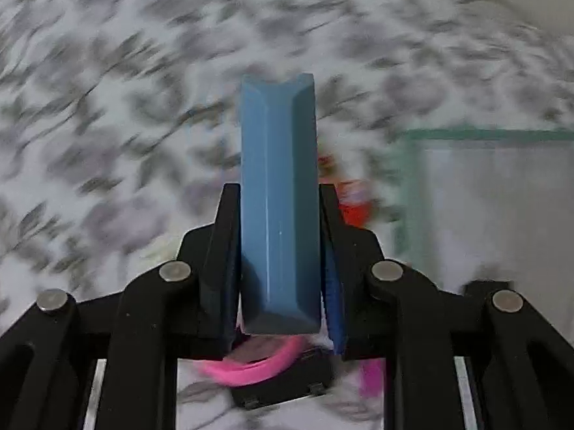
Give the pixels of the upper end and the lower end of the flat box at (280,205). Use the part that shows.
(275,75) and (284,334)
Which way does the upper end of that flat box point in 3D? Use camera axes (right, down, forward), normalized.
[-0.04, -1.00, 0.07]
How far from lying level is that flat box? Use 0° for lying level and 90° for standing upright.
13°.
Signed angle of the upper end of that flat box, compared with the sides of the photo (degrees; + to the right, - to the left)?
-2
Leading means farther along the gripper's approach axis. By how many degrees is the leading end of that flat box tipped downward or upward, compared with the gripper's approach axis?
53° upward.
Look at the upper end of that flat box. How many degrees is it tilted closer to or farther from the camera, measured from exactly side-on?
6° farther from the camera.
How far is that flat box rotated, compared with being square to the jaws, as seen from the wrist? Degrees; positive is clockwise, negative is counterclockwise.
-2
